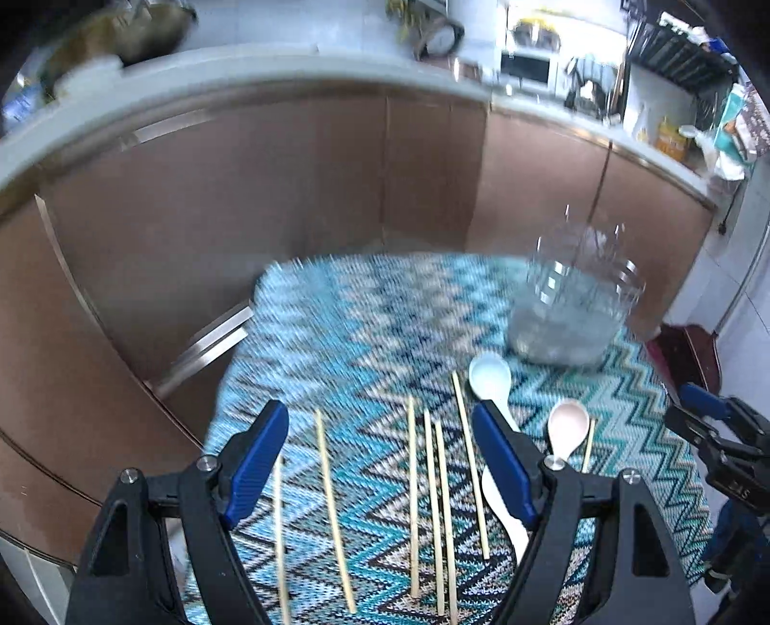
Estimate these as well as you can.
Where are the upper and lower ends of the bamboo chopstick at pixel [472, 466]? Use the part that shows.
[453, 371] and [486, 560]
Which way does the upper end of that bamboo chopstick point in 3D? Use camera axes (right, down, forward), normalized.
x=-0.04, y=-0.67, z=0.74
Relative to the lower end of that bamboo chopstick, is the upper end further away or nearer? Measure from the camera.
Further away.
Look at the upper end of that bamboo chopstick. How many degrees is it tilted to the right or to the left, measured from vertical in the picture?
Left by 10°.
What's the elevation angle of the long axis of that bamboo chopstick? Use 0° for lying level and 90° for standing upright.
0°.
